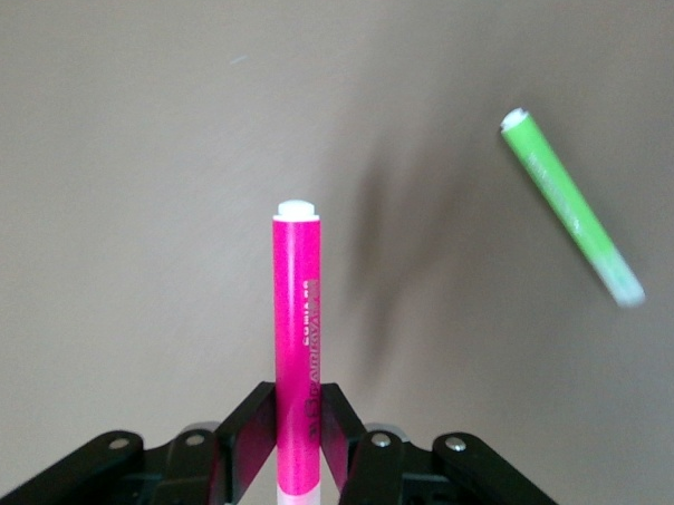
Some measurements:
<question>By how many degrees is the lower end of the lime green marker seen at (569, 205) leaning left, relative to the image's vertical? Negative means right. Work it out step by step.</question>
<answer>Ends: lower (637, 305); upper (507, 114)
Result: -34</answer>
